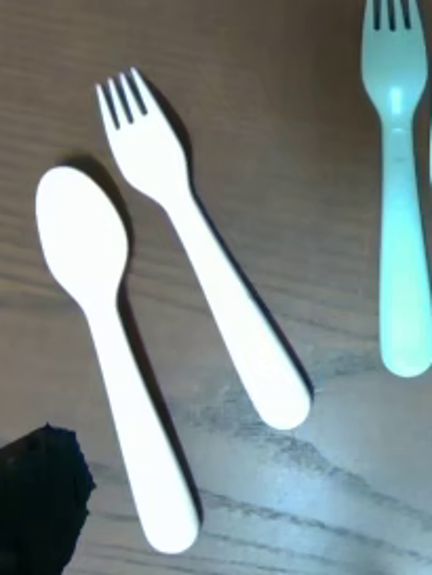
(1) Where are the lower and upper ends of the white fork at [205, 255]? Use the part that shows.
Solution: [298, 425] and [109, 78]
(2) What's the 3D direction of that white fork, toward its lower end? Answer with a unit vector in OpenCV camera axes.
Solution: [0.47, 0.88, 0.00]
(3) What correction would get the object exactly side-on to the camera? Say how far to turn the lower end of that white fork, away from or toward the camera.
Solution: turn it away from the camera by 3 deg
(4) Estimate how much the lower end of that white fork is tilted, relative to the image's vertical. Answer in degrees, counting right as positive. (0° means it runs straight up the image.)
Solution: 29
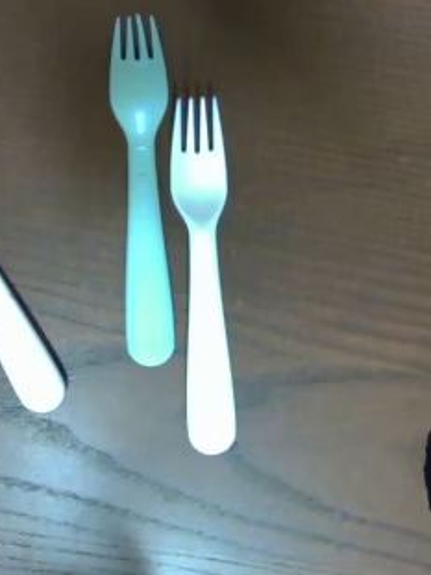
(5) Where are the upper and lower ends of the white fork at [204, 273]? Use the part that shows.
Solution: [195, 97] and [212, 453]
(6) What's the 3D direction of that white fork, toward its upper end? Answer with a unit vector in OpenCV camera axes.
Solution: [-0.04, -0.99, -0.12]
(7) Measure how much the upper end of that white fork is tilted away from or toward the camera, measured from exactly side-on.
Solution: toward by 6 deg
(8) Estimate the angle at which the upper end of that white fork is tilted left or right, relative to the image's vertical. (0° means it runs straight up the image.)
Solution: left by 3 deg
